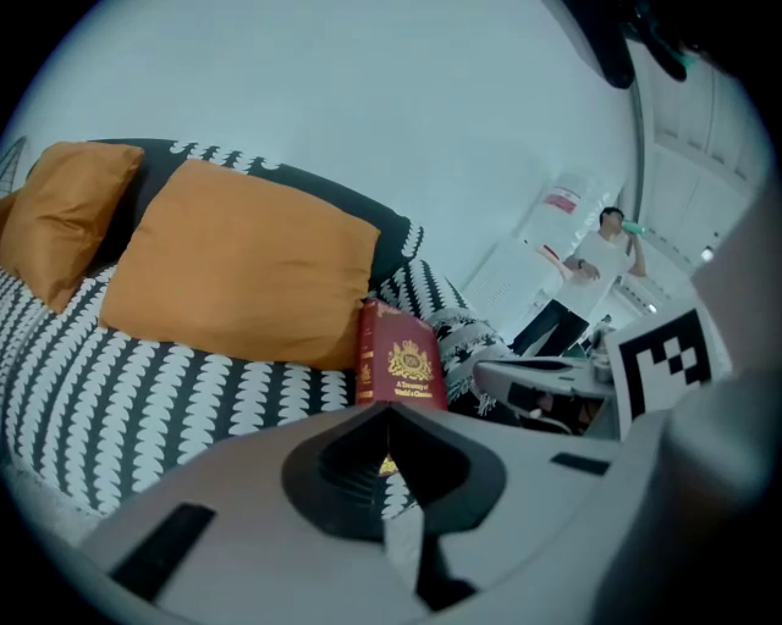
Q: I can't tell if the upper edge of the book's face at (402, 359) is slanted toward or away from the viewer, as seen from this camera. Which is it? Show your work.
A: Normal (right, down, forward): x=0.60, y=-0.44, z=-0.67
Result: Away from the viewer
